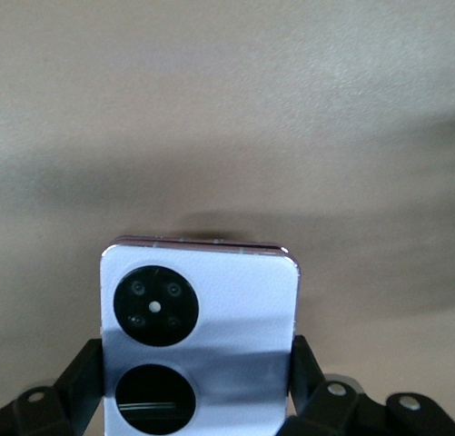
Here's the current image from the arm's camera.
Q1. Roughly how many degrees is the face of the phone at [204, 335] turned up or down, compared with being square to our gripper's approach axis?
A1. 2 deg down.

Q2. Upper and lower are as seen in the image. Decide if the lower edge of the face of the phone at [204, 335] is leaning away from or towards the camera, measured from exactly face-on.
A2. Away.

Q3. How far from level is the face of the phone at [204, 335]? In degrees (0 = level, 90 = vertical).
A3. 5 deg.

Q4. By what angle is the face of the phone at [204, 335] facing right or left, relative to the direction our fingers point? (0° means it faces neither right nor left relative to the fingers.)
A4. 0 deg.

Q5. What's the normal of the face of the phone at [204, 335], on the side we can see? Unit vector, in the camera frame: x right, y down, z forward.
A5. [0.03, 0.15, -0.99]

